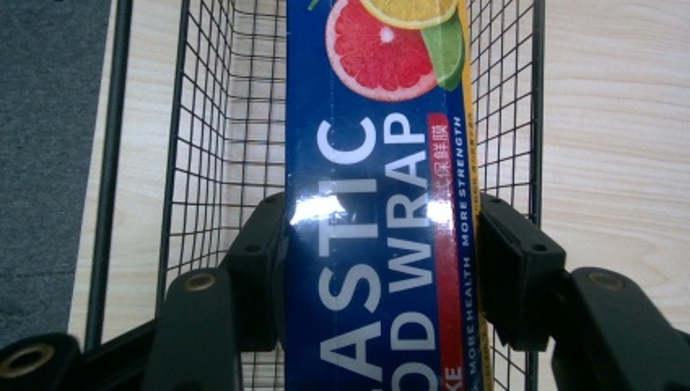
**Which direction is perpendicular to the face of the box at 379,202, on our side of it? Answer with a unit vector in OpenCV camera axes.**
(-0.01, -0.16, -0.99)

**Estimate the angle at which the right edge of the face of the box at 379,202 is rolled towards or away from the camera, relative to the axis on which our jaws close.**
Towards by 1 deg.

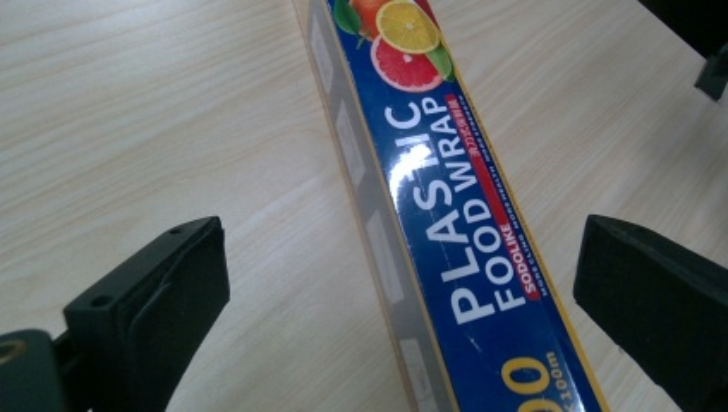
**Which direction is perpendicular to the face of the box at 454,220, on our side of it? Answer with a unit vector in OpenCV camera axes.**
(0.10, -0.35, -0.93)

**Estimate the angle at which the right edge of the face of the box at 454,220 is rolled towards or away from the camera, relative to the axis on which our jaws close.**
Away by 6 deg.

